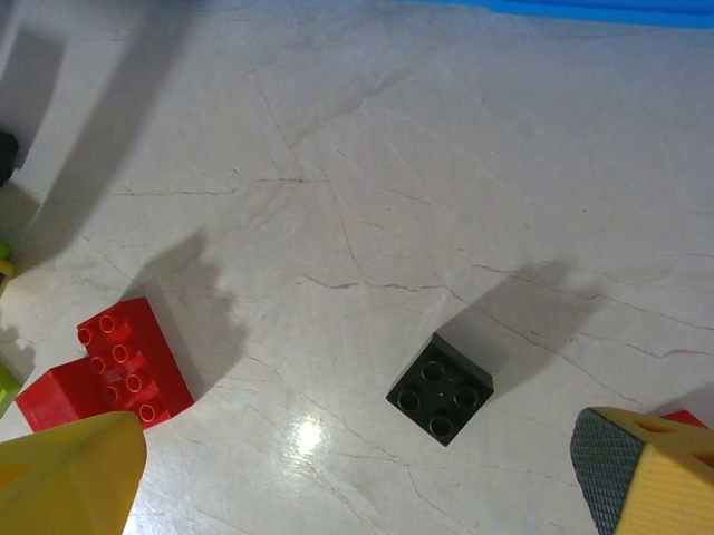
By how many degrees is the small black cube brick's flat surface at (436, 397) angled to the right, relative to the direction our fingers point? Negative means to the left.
-13
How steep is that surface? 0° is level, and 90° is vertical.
5 degrees.
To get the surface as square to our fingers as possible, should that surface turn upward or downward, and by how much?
Turn it 26 degrees down.
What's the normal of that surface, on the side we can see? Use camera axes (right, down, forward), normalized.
[-0.20, 0.01, -0.98]
